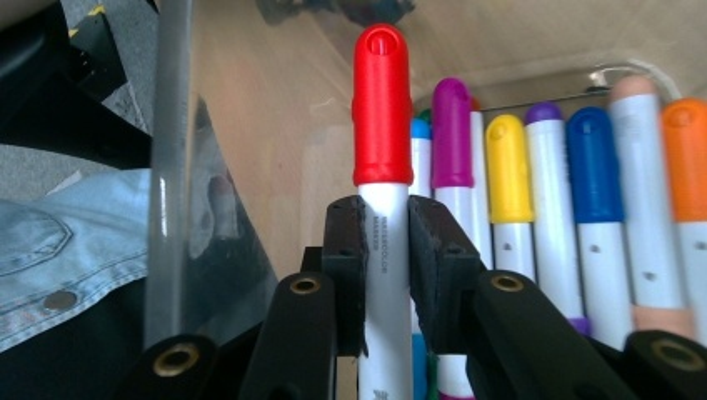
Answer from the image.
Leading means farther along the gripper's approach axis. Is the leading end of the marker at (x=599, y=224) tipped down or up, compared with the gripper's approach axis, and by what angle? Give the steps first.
Ends: upper (x=586, y=107); lower (x=611, y=348)
Axis, lower to upper (right, down, forward): [-0.02, -0.99, 0.12]
Fingers: [-0.01, -0.31, 0.95]
Result: Up by 65 degrees.
